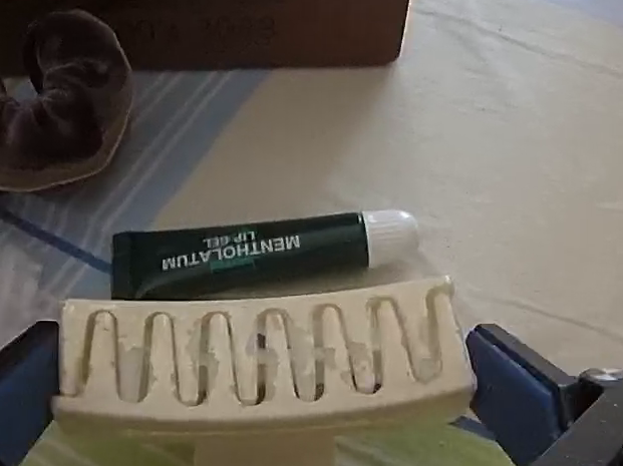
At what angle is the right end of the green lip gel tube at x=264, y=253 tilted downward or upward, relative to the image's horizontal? upward by 8 deg
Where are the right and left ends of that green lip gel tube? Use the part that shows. x=418, y=230 and x=109, y=274
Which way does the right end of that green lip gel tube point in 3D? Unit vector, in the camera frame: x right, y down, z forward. (0.99, -0.15, 0.03)
